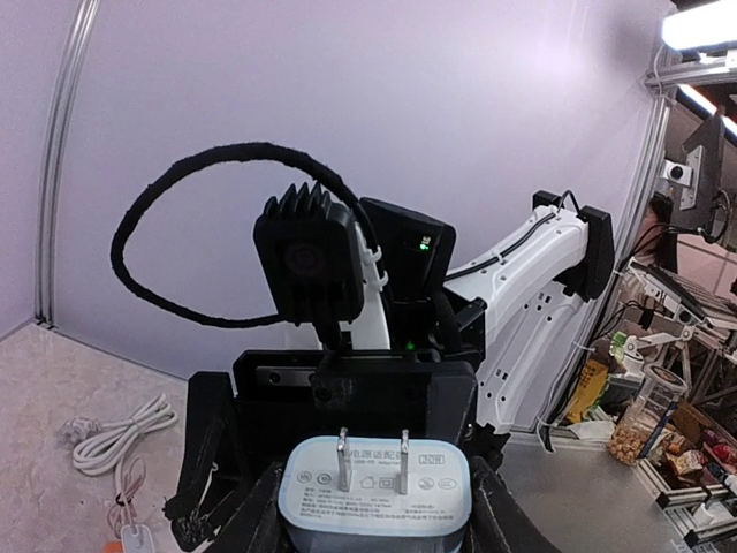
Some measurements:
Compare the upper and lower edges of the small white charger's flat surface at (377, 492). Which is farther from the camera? upper
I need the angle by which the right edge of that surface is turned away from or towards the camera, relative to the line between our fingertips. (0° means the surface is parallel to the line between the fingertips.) 0°
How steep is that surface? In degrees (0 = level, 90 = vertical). 20°
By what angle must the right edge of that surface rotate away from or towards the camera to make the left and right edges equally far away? 0°
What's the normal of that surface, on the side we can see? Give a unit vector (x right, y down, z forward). (-0.02, -0.89, -0.47)
